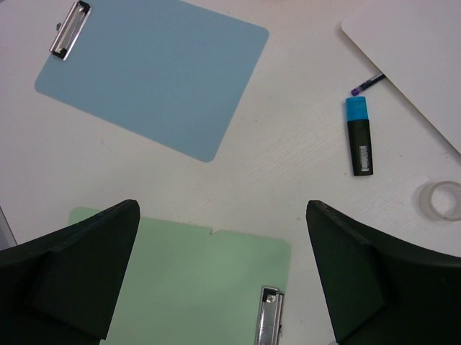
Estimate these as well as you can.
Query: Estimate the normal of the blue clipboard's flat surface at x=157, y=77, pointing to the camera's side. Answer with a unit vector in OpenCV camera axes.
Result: [-0.10, -0.16, -0.98]
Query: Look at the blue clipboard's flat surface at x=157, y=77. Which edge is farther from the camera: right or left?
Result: the left edge
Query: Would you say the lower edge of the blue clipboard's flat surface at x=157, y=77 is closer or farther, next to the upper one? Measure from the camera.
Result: closer
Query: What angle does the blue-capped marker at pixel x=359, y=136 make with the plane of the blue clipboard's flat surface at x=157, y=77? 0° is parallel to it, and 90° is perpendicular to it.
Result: 2°
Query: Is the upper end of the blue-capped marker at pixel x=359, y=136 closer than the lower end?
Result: no
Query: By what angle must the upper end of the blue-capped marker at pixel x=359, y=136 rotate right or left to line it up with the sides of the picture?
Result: turn it right by 6°
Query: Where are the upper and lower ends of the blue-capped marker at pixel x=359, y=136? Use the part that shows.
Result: x=355, y=96 and x=364, y=175
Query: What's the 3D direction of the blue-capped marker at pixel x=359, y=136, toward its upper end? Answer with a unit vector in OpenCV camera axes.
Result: [-0.05, -0.99, 0.13]
